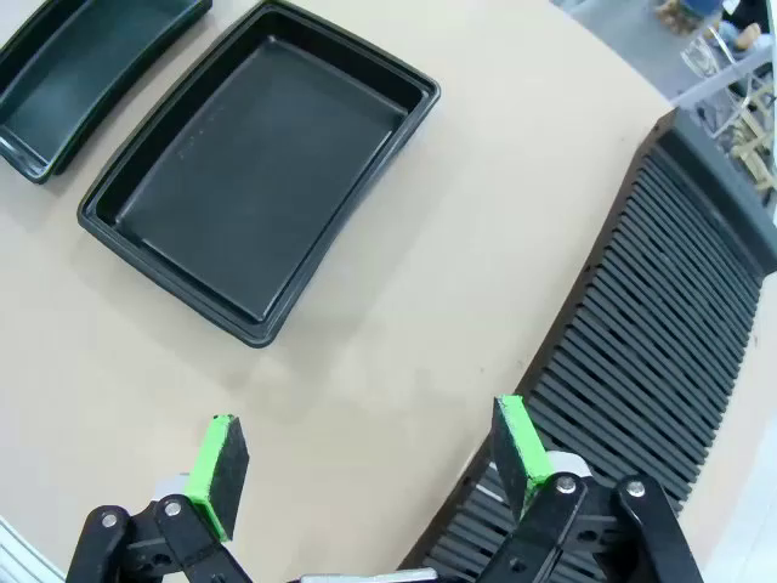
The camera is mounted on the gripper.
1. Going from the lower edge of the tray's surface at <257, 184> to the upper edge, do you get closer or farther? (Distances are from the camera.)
Farther.
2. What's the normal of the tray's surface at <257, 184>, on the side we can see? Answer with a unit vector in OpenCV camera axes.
x=0.18, y=-0.14, z=-0.97
